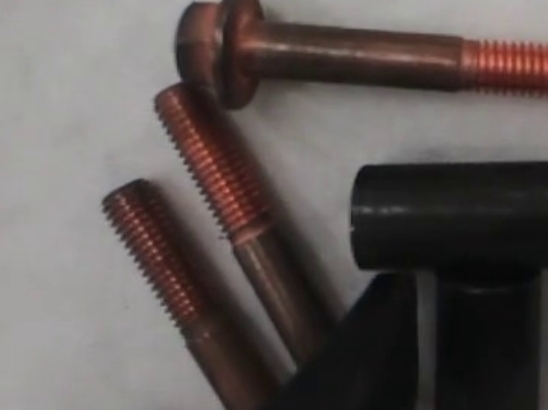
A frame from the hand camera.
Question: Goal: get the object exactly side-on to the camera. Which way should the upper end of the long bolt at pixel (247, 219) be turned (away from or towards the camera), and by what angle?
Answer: Turn it away from the camera by 2 degrees.

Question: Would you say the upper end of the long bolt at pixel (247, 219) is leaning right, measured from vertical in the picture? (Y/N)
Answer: N

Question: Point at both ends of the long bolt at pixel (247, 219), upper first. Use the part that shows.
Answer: (175, 84) and (318, 355)

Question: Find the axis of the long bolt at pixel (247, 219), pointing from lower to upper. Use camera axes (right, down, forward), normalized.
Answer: x=-0.46, y=-0.89, z=-0.03

